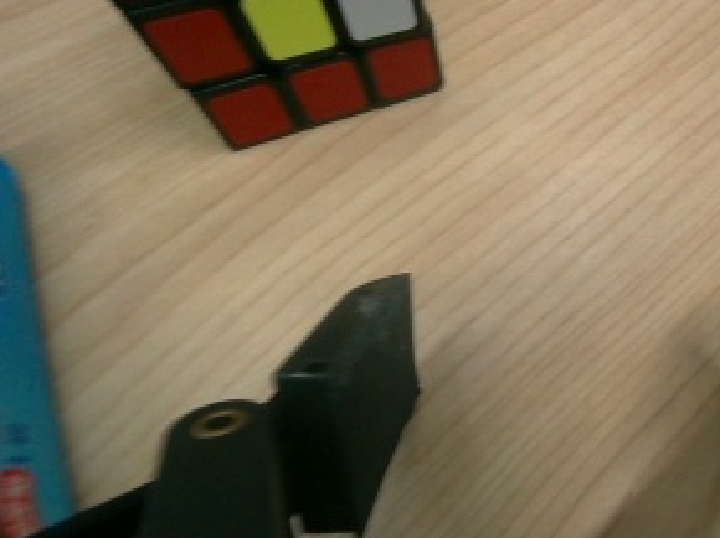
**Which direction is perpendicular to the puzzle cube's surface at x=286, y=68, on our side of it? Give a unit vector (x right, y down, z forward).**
[0.21, 0.78, -0.58]

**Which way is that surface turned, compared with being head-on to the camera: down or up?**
down

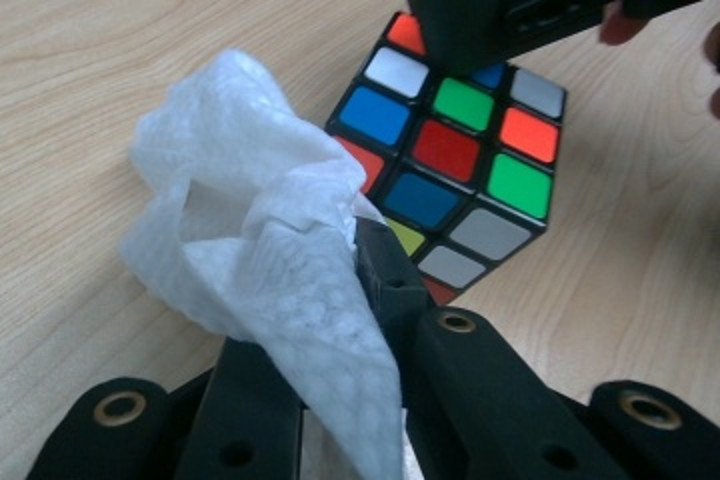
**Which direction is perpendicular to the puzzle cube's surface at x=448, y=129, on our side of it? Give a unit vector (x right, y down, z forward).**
[0.32, -0.45, -0.83]

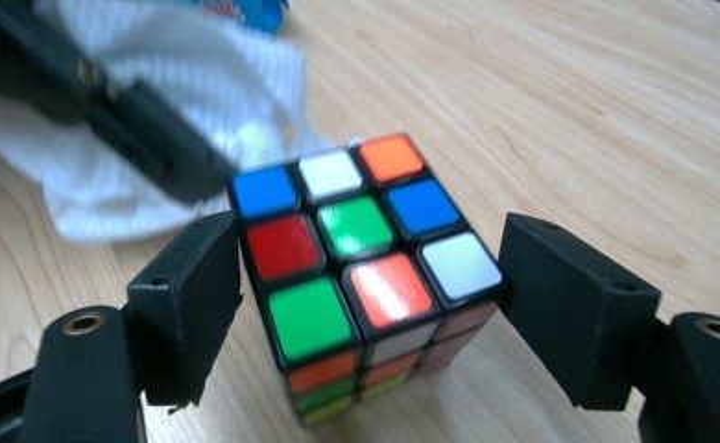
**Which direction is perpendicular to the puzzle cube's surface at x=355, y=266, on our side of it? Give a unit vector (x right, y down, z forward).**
[0.12, -0.55, -0.83]

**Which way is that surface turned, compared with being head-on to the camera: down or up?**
up

